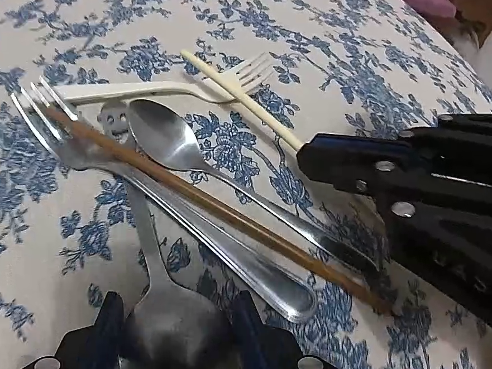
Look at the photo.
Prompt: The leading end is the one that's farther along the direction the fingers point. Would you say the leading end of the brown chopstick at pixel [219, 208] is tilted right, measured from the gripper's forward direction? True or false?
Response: False

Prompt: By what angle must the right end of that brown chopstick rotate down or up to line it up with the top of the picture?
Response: Turn it 30 deg up

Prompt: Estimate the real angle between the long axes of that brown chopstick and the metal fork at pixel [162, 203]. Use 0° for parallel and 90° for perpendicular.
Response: 5 deg

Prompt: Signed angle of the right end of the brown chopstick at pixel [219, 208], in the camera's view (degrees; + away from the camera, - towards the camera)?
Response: -6

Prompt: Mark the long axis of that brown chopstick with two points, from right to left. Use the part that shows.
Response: [390, 312] and [43, 109]

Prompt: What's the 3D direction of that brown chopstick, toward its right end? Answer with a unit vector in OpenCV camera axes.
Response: (0.87, 0.50, -0.04)

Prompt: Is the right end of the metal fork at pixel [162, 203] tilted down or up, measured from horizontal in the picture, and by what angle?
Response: 34 deg down

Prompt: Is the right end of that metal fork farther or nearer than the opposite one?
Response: Nearer

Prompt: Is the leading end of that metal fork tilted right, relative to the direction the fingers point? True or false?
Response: False

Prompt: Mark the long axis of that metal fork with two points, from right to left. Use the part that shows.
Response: [317, 308] and [7, 99]

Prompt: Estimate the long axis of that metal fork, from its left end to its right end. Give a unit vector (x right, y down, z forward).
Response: (0.84, 0.53, -0.12)

